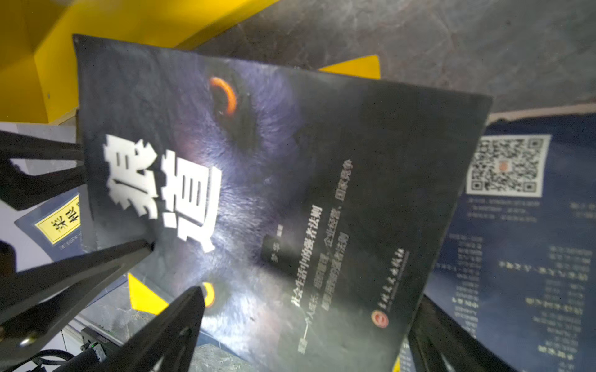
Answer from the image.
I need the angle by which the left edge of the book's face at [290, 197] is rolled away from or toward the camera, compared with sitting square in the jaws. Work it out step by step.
Normal (right, down, forward): (-0.41, 0.18, -0.90)
Line between the fingertips: (1.00, 0.00, 0.00)
Result: 24° away

